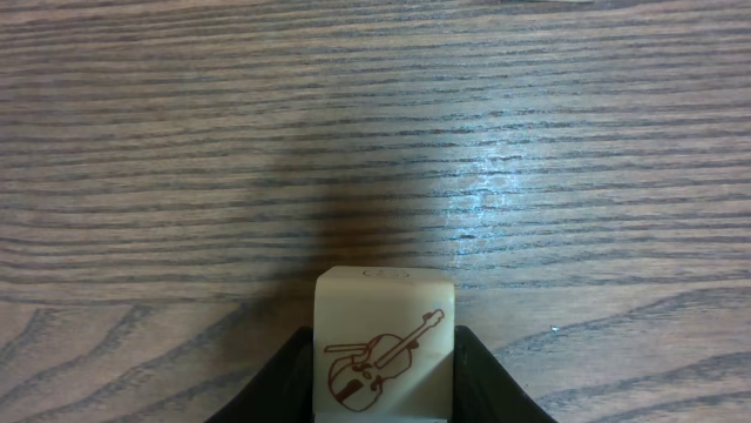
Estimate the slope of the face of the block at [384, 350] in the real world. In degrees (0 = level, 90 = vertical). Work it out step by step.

Normal (right, down, forward): [-0.03, -0.01, -1.00]
Up: [-0.06, -0.03, -1.00]
Result: 2°

